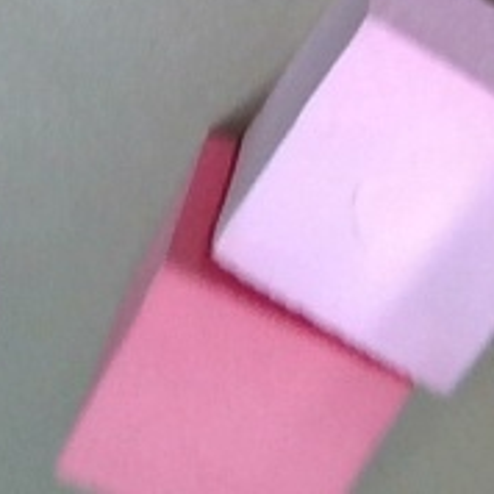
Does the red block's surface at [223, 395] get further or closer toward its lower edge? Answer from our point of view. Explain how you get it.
Normal (right, down, forward): x=-0.15, y=0.54, z=-0.83
Result: Further

